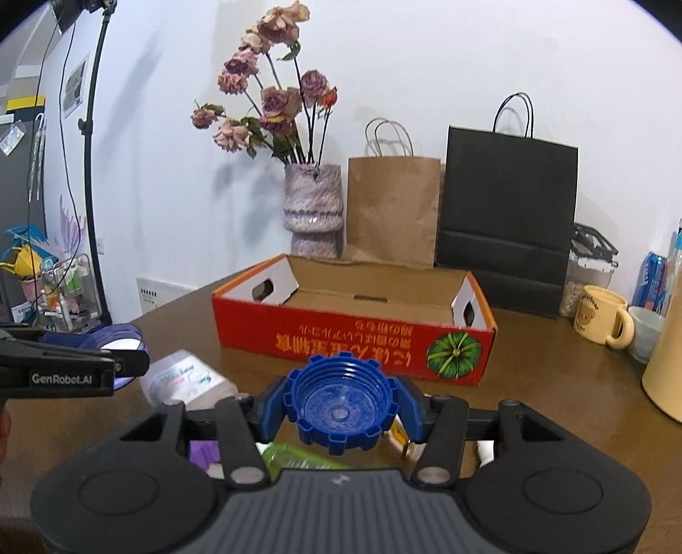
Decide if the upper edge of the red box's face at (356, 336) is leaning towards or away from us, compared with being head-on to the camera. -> towards
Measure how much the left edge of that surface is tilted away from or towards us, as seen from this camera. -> 13 degrees away
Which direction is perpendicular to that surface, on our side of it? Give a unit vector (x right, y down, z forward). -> x=-0.24, y=0.33, z=-0.91
